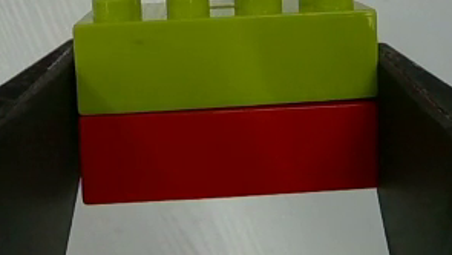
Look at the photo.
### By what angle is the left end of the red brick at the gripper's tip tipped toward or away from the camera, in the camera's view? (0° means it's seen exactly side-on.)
Toward the camera by 2 degrees

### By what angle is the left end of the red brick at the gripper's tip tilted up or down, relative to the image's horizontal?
Down by 5 degrees

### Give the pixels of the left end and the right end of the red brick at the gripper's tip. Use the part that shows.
(80, 166) and (381, 142)

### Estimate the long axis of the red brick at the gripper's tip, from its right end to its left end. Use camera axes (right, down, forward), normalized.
[-1.00, 0.08, -0.02]

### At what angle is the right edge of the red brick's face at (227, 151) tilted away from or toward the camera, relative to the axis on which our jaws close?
Away from the camera by 4 degrees

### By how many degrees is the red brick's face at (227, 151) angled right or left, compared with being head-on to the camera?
Right by 3 degrees

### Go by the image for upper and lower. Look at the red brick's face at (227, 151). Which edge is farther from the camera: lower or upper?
The lower edge

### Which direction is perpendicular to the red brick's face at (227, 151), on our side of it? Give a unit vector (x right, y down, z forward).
[0.05, 0.36, -0.93]

